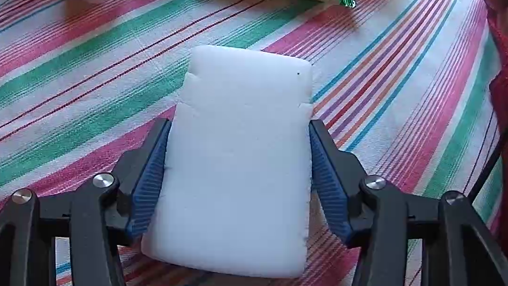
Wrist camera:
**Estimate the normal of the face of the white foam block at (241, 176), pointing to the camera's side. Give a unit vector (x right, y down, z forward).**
(0.07, -0.34, -0.94)

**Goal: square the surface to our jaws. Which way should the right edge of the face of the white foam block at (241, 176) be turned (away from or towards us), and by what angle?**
Turn it towards us by 1°.

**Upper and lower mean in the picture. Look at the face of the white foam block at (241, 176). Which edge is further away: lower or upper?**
Upper.

